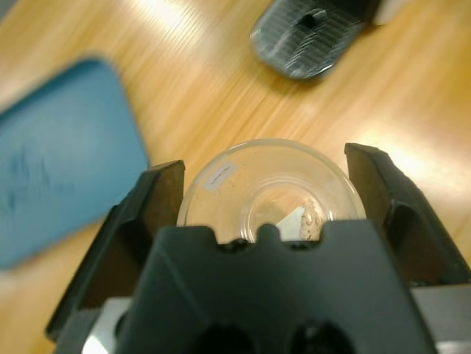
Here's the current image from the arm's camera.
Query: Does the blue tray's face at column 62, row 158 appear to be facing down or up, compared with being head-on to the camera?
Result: up
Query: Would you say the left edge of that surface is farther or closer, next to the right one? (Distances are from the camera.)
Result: farther
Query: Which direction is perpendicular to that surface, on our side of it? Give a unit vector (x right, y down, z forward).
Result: (-0.24, -0.12, -0.96)
